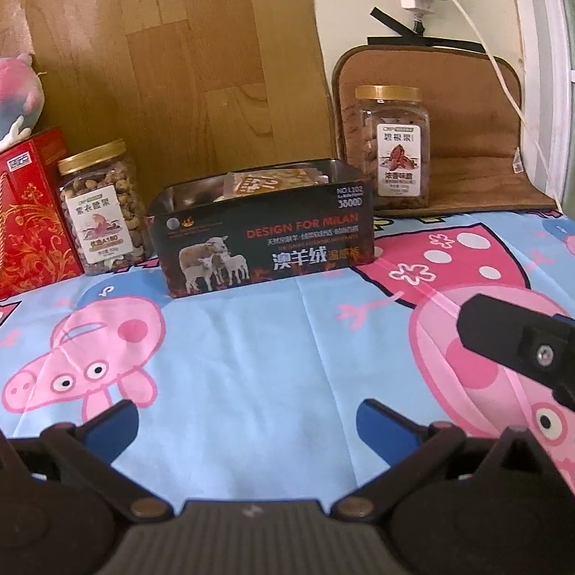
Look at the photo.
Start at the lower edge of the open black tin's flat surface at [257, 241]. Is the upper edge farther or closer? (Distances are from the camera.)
Closer
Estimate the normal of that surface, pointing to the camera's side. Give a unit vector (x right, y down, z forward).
x=0.16, y=0.49, z=-0.86
